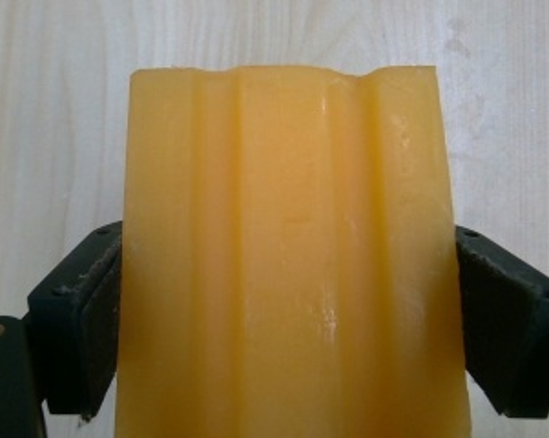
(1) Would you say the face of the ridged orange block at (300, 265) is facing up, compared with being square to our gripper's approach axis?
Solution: yep
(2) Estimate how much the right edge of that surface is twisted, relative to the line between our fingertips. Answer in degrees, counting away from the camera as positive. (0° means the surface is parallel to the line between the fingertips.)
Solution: 0
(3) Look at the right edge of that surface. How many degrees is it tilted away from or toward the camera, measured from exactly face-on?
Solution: 8 deg away
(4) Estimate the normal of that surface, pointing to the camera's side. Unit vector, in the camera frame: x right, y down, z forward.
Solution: [0.07, -0.12, -0.99]
